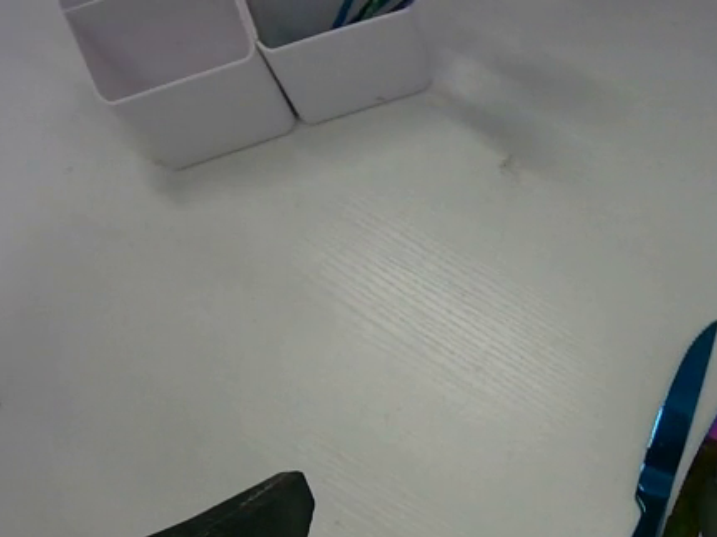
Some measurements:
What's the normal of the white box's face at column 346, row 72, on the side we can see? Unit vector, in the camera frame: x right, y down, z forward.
[0.25, 0.86, -0.44]
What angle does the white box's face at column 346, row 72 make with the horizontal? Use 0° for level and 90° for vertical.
88°
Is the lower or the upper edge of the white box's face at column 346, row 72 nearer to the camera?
Upper
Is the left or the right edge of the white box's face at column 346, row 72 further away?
Right
